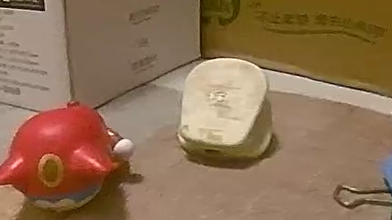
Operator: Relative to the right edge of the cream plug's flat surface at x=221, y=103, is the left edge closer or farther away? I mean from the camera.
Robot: farther away
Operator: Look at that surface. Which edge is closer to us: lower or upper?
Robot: the lower edge
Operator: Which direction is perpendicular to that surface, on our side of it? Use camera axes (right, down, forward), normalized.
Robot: [-0.24, -0.44, -0.87]
